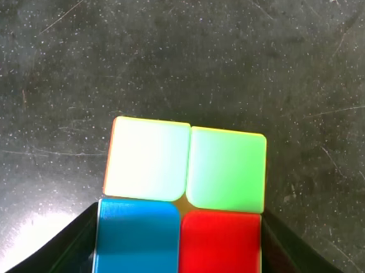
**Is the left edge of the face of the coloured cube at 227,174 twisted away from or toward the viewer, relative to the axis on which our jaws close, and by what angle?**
5 degrees toward

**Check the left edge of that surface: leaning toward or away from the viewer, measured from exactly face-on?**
toward

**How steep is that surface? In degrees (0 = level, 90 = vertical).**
2 degrees

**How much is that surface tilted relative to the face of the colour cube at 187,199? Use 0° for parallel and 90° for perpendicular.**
2 degrees

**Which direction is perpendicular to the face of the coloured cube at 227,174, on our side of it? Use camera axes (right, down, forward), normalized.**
x=0.10, y=-0.17, z=-0.98

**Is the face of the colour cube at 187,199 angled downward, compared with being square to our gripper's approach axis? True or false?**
false

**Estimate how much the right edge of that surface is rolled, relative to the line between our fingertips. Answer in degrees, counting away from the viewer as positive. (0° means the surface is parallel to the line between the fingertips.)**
4

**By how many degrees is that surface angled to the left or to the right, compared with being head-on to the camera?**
5 degrees right

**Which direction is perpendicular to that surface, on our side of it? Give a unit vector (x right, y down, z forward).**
x=0.07, y=-0.16, z=-0.98

